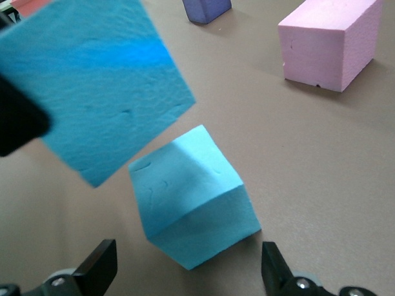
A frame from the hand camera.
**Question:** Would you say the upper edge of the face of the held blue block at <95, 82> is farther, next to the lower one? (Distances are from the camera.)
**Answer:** No

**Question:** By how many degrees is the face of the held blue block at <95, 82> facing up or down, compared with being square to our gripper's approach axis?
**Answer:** Down by 25°

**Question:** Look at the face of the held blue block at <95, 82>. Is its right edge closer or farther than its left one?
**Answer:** Farther

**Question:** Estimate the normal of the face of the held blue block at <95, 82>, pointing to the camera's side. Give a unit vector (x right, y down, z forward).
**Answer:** (0.49, 0.41, -0.77)

